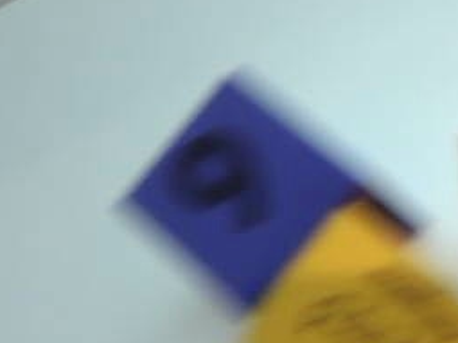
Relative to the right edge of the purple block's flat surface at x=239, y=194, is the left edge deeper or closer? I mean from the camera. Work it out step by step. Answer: Normal (right, down, forward): (-0.49, -0.32, -0.81)
Result: Deeper.
